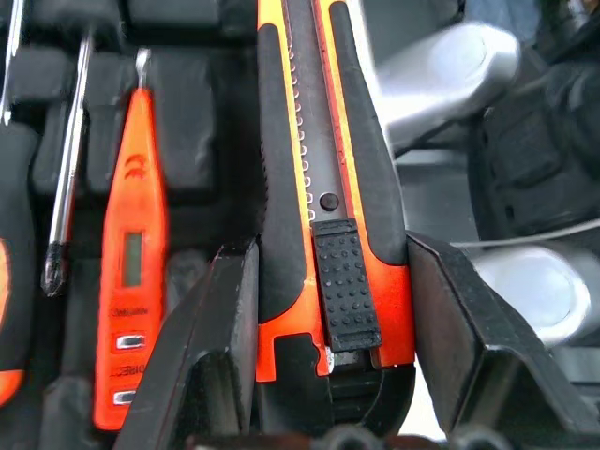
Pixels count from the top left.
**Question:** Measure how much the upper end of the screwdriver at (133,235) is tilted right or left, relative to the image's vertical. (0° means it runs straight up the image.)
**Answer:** Right by 4 deg

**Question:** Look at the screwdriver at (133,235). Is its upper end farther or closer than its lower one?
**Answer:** Farther

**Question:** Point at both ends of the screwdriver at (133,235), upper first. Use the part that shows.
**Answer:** (148,49) and (119,429)

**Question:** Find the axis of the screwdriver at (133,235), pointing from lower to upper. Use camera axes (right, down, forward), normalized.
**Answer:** (-0.08, -0.93, 0.35)

